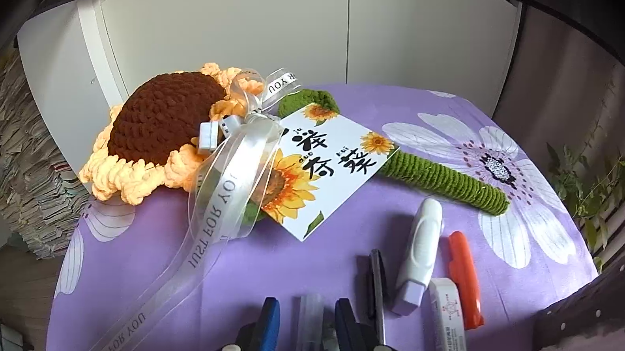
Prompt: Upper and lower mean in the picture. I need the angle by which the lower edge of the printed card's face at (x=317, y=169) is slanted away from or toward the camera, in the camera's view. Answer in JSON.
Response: {"direction": "toward", "degrees": 43}

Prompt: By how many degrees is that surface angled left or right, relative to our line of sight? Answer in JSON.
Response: {"direction": "right", "degrees": 4}

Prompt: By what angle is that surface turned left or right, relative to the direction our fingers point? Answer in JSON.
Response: {"direction": "right", "degrees": 1}

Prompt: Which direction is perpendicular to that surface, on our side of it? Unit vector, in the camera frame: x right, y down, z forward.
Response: [0.03, -0.67, -0.74]

